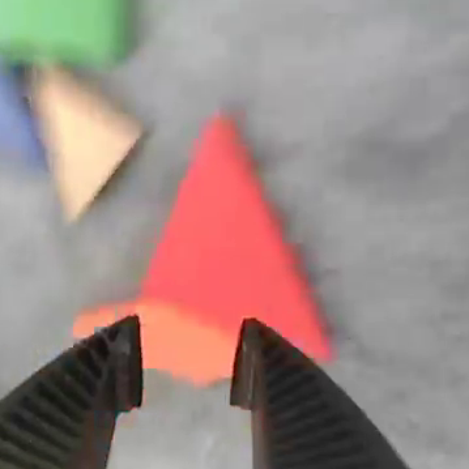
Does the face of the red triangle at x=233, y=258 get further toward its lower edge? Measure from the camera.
yep

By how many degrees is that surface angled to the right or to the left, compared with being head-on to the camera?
left by 3°

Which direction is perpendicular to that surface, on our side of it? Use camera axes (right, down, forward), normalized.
[-0.04, 0.47, -0.88]

